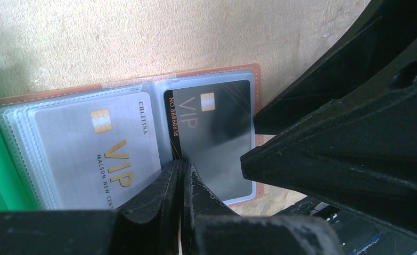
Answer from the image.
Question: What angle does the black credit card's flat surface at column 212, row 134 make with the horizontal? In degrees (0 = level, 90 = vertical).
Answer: 3 degrees.

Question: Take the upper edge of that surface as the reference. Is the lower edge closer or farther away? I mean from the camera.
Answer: Farther away.

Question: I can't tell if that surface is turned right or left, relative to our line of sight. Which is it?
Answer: Right.

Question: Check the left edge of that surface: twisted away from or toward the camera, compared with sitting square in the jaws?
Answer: Toward the camera.

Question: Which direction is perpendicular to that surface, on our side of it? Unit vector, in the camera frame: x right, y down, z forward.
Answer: (0.34, 0.27, -0.90)

